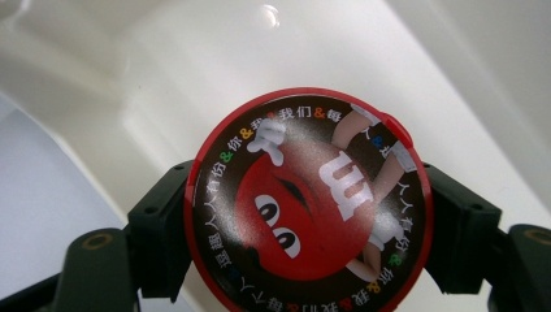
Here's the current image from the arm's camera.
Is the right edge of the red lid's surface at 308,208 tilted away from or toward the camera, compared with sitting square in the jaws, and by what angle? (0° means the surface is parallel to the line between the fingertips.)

Toward by 3 degrees.

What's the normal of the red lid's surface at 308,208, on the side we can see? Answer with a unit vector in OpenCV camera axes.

x=-0.04, y=-0.04, z=-1.00

